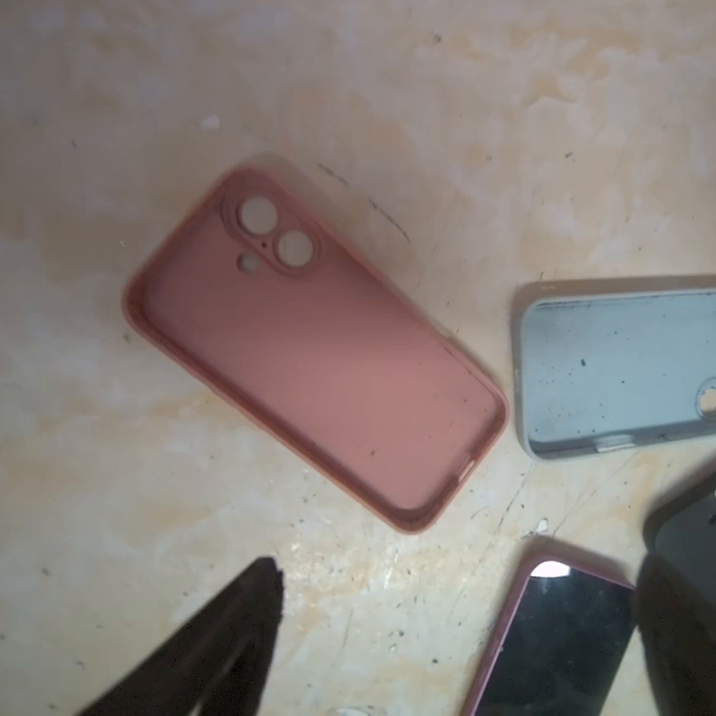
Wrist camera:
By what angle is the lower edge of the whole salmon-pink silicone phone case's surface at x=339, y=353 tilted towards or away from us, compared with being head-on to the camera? Away from us by 4°.
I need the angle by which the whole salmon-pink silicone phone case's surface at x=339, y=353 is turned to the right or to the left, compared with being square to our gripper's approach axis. To the right by 16°.
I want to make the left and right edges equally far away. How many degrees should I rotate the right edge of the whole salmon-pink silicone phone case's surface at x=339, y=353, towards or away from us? 0°.
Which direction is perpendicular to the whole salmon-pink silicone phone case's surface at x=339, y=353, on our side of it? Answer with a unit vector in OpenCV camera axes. [0.04, 0.08, -1.00]
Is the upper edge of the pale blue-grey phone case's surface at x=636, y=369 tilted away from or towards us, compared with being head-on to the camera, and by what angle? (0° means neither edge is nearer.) Towards us by 8°.
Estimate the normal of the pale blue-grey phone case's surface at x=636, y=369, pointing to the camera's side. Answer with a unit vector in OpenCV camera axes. [0.03, 0.08, -1.00]
